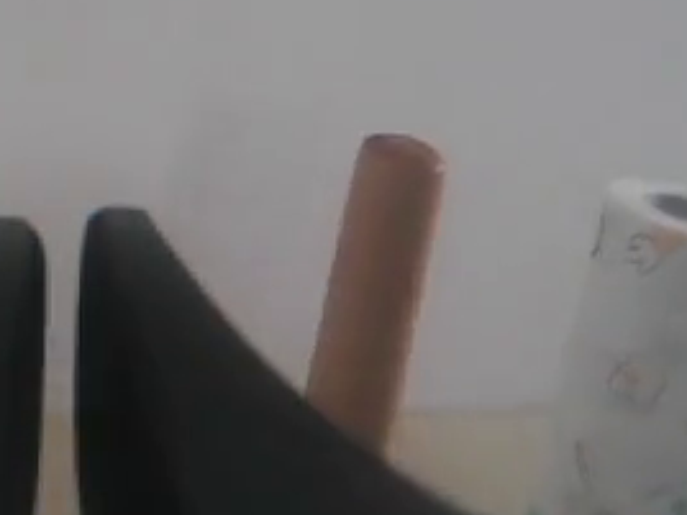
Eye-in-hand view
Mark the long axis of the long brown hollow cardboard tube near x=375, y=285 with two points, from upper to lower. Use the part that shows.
x=407, y=136 and x=342, y=440
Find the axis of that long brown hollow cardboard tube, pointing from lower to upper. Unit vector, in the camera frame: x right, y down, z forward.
(0.23, -0.96, -0.16)
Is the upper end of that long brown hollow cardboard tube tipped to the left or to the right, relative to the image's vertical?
to the right
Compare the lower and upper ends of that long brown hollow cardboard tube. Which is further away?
the lower end
